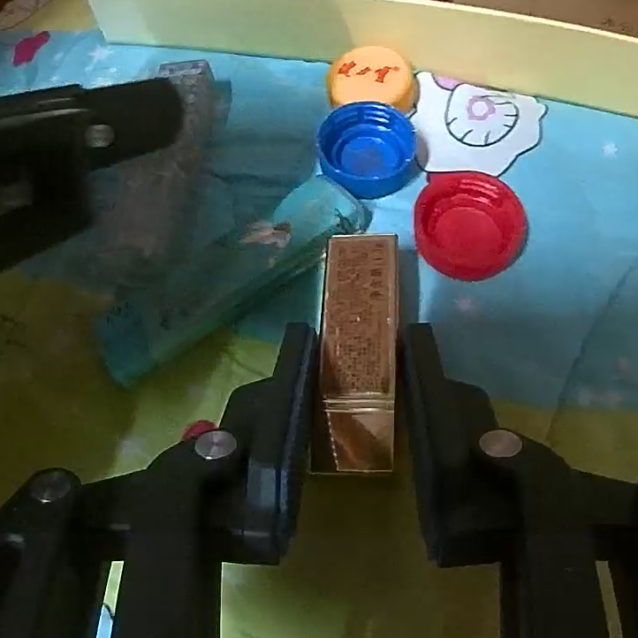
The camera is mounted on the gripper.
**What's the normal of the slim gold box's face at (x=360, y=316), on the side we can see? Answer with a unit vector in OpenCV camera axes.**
(-0.14, -0.43, -0.89)

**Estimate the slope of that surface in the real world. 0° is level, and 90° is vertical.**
2°

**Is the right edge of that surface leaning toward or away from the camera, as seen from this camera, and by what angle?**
Toward the camera by 5°

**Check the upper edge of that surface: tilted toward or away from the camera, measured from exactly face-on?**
Away from the camera

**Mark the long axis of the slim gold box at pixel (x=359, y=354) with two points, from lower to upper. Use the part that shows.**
(x=354, y=474) and (x=365, y=233)

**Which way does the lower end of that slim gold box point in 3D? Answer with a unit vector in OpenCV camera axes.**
(-0.08, 0.92, -0.37)

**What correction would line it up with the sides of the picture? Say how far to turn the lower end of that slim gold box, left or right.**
Turn it right by 3°

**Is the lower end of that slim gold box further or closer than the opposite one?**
Closer

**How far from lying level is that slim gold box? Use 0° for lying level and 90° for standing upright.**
1°

